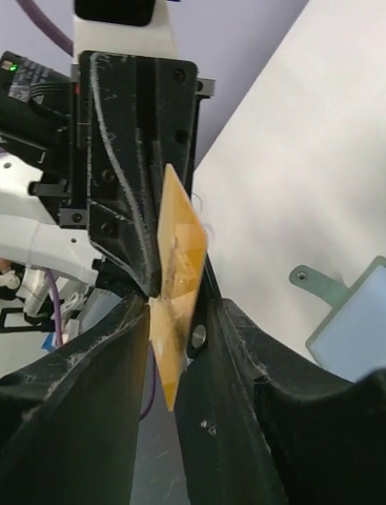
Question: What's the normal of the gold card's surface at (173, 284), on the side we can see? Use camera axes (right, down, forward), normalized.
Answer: (-0.95, 0.01, -0.31)

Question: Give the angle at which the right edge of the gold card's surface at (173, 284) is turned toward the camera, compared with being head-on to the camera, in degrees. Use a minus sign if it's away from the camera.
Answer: 75

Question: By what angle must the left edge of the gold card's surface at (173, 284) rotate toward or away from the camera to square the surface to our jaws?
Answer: Turn it 73° toward the camera

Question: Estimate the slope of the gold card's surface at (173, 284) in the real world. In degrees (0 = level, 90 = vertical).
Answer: 22°

